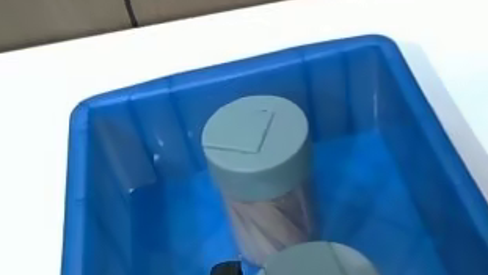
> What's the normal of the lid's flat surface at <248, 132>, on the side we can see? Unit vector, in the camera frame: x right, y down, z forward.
[-0.13, -0.68, -0.72]
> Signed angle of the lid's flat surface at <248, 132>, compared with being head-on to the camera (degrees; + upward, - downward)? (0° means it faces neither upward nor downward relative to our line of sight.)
44
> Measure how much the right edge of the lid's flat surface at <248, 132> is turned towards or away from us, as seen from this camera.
10 degrees towards us
